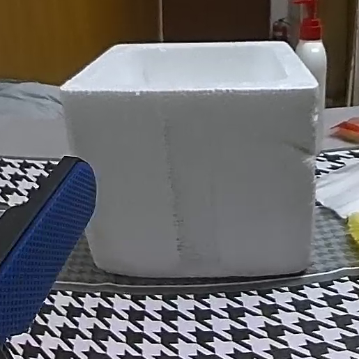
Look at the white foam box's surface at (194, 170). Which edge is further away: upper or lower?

Lower.

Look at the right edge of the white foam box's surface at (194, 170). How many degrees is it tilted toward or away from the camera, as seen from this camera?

Toward by 3°.

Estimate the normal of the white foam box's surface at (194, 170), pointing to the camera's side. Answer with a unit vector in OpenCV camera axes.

[-0.08, 0.48, -0.87]

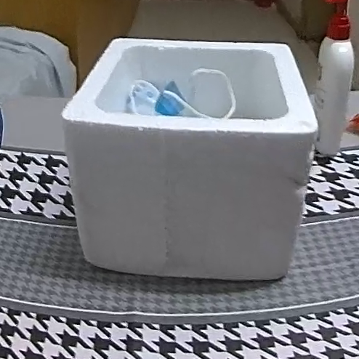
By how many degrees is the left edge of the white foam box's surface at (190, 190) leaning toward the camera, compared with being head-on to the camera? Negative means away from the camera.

-4

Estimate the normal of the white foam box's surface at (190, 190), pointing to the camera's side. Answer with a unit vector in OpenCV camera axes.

[-0.08, 0.61, -0.79]

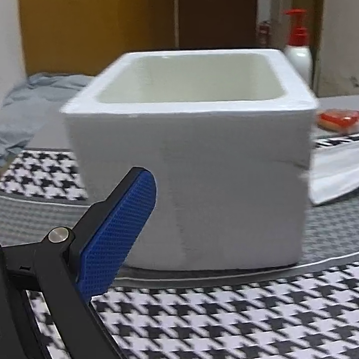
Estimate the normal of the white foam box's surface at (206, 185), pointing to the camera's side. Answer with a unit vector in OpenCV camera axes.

[-0.10, 0.60, -0.79]

